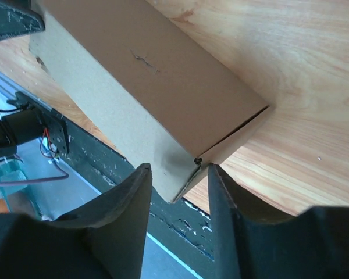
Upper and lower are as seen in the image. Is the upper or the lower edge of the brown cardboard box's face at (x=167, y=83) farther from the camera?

The upper edge

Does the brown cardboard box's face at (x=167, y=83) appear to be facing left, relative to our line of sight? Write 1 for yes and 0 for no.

0

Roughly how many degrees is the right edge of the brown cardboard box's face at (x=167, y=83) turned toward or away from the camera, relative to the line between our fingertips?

Away from the camera by 18 deg

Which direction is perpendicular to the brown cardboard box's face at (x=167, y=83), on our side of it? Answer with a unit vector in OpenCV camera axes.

(0.28, -0.58, -0.77)

